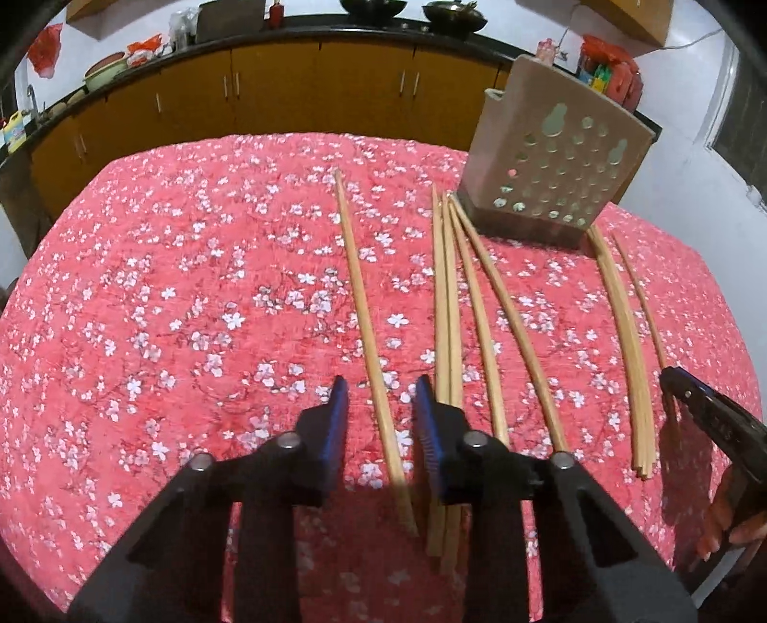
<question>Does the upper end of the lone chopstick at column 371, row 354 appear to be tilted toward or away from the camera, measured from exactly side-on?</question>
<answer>Away from the camera.</answer>
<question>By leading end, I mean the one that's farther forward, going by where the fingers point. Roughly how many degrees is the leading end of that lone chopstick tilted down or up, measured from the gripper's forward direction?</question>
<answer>41° up.</answer>
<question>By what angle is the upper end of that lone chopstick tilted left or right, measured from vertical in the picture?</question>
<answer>12° left.</answer>
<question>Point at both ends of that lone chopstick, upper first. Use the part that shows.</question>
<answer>column 336, row 169 and column 411, row 536</answer>
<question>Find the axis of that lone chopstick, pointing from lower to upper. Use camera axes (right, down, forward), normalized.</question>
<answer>(-0.20, -0.81, 0.55)</answer>
